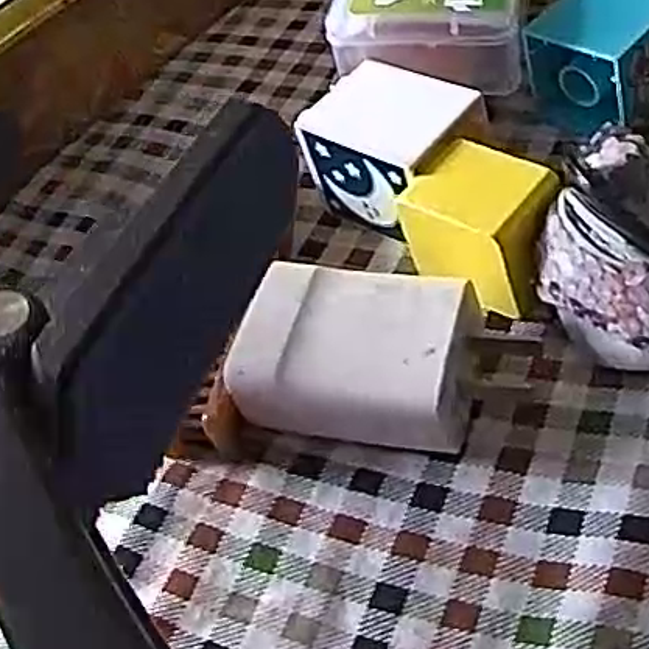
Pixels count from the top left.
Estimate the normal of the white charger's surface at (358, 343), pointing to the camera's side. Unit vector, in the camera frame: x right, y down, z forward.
(-0.27, -0.60, -0.75)
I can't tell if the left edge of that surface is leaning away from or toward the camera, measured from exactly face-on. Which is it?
away
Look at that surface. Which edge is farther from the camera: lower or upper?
upper
